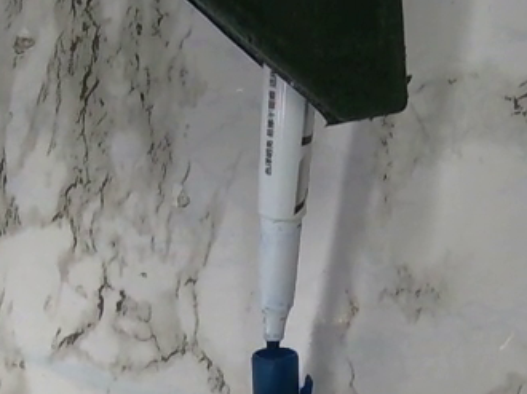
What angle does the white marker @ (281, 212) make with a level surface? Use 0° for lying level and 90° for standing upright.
26°
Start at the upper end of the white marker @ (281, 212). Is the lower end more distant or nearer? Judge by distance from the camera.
More distant
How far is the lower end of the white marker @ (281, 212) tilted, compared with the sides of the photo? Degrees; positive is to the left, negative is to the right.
3
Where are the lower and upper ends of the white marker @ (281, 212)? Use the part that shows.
(275, 343) and (288, 69)
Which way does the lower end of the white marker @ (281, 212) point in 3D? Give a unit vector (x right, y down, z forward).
(-0.04, 0.94, 0.35)
